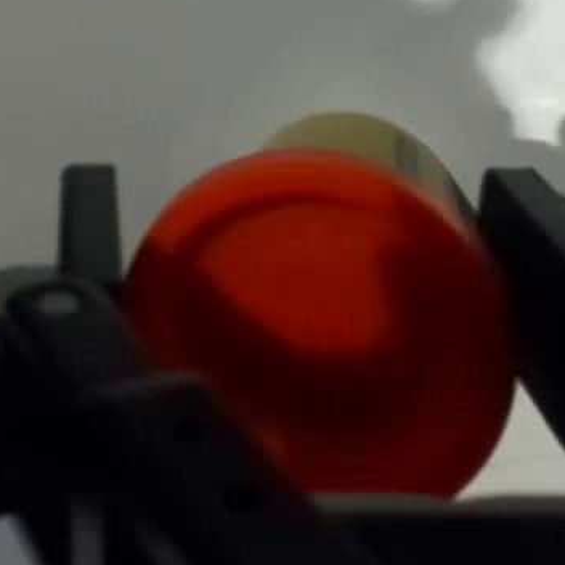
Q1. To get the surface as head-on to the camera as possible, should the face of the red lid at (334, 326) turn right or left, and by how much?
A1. Turn it right by 1°

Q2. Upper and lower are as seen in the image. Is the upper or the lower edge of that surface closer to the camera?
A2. Upper

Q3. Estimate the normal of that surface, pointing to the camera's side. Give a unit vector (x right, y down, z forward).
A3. x=-0.06, y=0.22, z=-0.97

